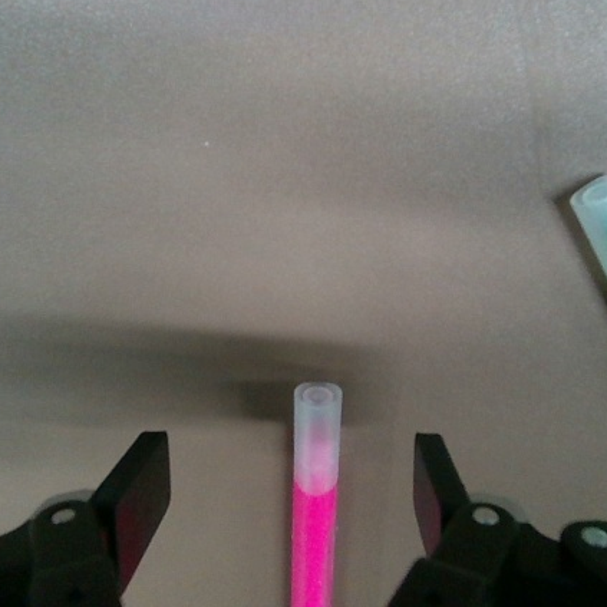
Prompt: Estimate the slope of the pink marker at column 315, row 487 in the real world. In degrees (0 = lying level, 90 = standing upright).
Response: 1 deg

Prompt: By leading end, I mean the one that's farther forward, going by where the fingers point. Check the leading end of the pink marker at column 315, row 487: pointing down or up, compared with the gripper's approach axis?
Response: down

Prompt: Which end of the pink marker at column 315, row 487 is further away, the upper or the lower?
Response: the lower end

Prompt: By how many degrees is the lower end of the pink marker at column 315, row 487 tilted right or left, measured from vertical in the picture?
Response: left by 1 deg

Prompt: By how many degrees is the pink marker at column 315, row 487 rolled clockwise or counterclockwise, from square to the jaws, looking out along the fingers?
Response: clockwise by 3 deg

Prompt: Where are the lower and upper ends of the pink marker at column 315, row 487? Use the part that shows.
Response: column 312, row 606 and column 318, row 383

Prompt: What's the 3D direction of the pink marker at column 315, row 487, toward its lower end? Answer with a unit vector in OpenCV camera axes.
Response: (-0.01, 0.92, 0.40)

